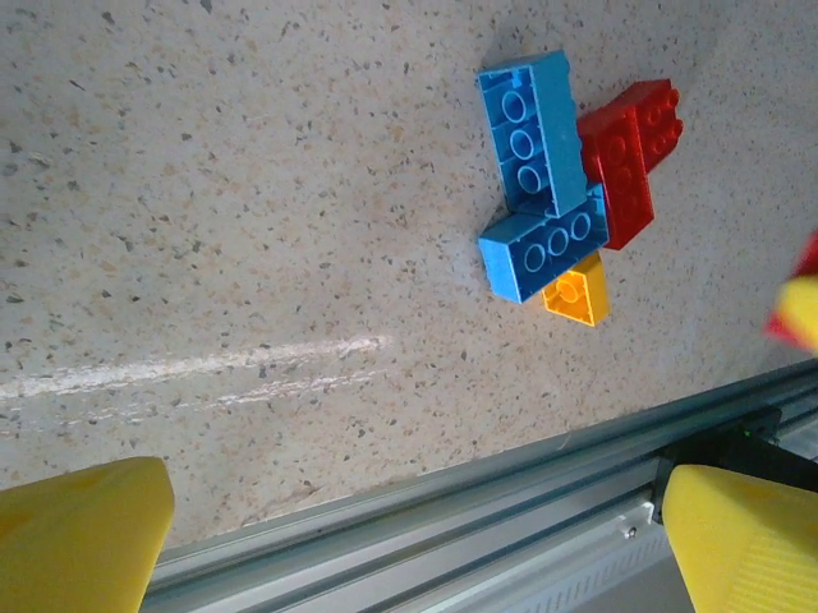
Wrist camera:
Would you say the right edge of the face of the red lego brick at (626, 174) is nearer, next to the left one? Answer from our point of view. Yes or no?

no

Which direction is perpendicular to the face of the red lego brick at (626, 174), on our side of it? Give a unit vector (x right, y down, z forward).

x=0.59, y=0.20, z=-0.78

